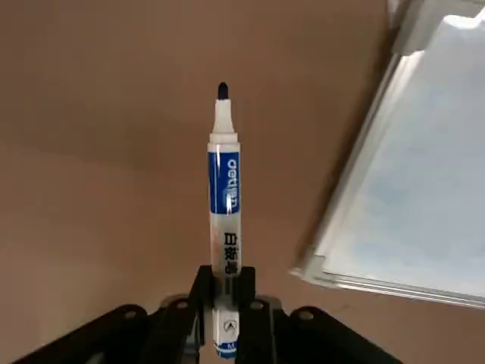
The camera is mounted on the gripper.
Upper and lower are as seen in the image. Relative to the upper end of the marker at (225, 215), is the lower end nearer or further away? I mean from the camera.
Further away
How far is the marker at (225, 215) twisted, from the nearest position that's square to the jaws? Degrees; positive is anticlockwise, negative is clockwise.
0
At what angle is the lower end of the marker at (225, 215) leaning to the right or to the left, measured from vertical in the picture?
To the right by 1 deg
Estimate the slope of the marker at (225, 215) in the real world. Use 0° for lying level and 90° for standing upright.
21 deg
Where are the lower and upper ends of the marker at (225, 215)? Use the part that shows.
(227, 358) and (223, 83)
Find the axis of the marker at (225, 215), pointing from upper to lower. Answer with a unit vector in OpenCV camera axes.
(0.00, 0.98, 0.18)
